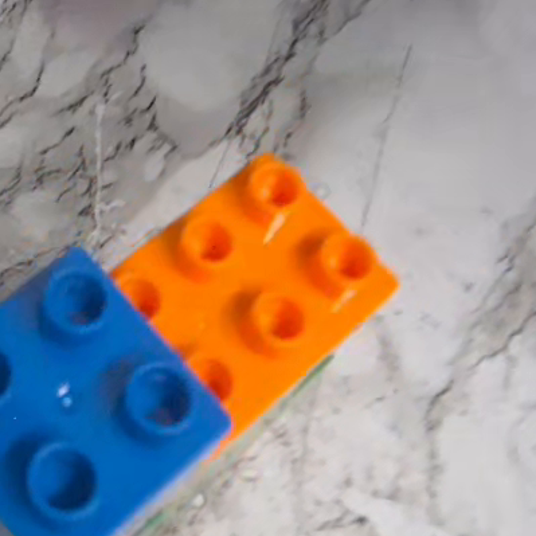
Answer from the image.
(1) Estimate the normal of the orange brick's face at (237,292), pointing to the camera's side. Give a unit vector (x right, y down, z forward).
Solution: [0.40, -0.43, -0.81]
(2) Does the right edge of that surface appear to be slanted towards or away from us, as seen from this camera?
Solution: Away
